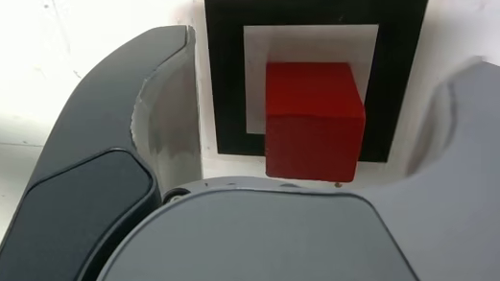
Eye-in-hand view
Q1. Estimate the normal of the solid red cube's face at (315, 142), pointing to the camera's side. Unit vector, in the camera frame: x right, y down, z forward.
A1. x=-0.03, y=0.65, z=-0.76

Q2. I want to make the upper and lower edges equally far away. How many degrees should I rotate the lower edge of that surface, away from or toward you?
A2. Turn it toward me by 41°.

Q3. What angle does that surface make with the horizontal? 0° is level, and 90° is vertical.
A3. 4°.

